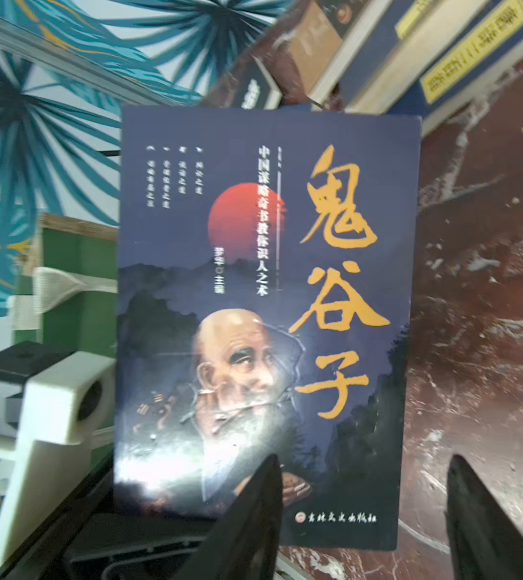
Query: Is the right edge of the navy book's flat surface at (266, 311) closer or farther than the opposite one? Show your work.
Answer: Normal (right, down, forward): x=-0.28, y=0.07, z=-0.96
Result: Closer.
